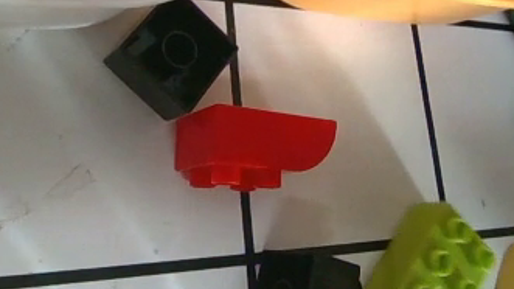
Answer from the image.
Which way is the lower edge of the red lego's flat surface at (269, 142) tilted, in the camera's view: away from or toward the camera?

Toward.

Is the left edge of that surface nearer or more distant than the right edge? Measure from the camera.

Nearer.

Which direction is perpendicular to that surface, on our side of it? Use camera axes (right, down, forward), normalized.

x=0.51, y=-0.13, z=-0.85

